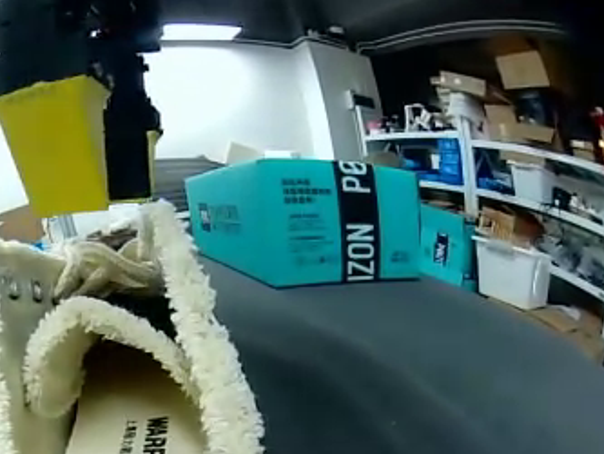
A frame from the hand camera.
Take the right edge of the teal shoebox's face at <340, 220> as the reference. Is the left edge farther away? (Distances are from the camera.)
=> no
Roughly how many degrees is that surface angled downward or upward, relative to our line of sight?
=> 5° down
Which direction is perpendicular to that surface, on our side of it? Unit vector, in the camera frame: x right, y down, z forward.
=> [0.48, 0.07, -0.87]
